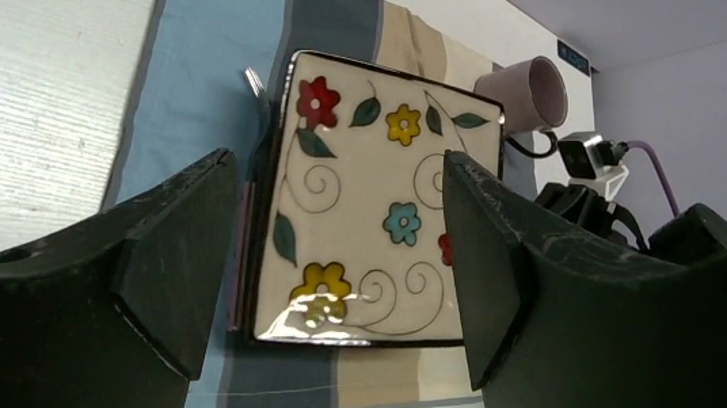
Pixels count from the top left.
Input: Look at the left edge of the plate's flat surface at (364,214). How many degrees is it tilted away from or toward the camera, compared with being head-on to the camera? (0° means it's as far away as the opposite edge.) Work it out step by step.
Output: Normal (right, down, forward): (0.53, 0.07, -0.85)
Result: 32° toward
